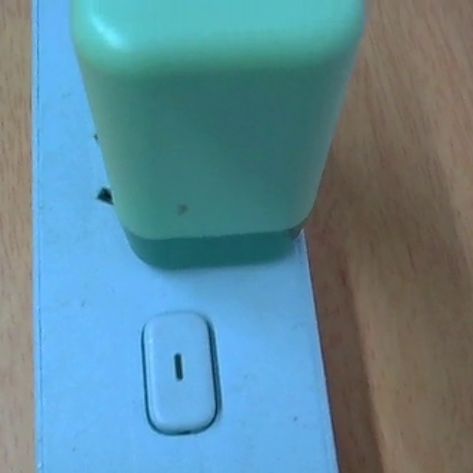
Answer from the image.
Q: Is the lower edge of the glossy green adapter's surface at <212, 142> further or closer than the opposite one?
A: Further.
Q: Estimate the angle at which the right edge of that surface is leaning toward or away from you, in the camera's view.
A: 7 deg away.
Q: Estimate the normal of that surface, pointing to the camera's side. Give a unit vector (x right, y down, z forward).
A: x=0.09, y=0.90, z=-0.43
